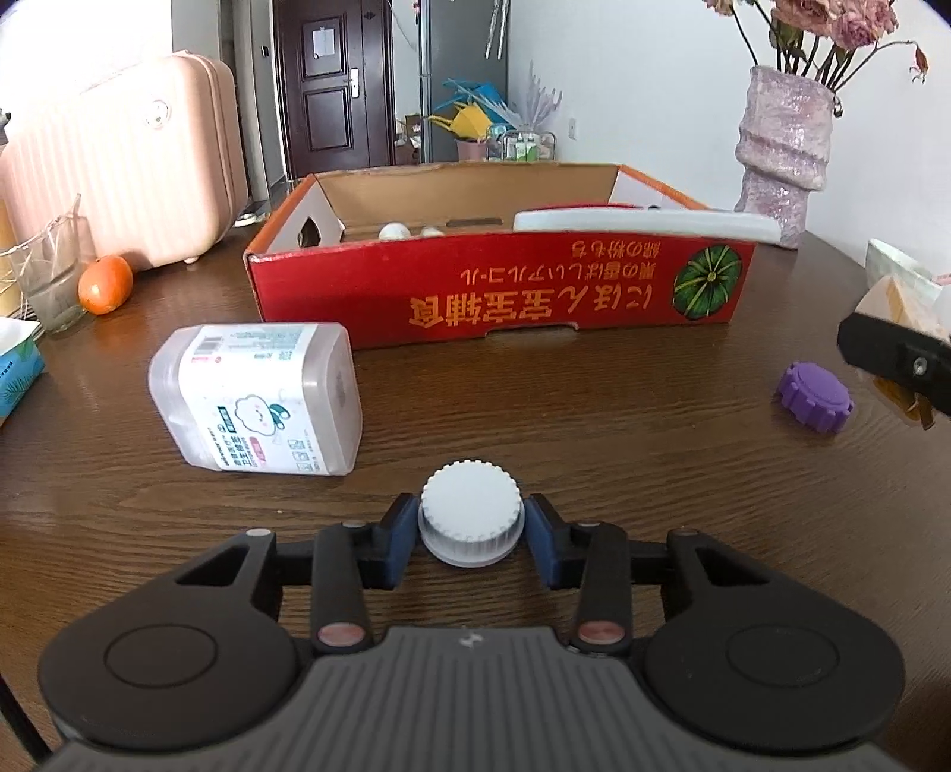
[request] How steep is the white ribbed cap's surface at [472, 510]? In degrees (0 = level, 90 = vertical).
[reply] 4 degrees
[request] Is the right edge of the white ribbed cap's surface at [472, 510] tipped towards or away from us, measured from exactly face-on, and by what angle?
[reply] 0 degrees
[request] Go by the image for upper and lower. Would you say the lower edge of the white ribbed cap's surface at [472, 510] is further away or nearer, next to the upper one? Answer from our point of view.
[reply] nearer
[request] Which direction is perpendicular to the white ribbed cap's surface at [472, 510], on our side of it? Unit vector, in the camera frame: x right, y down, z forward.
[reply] [0.01, -0.82, -0.58]
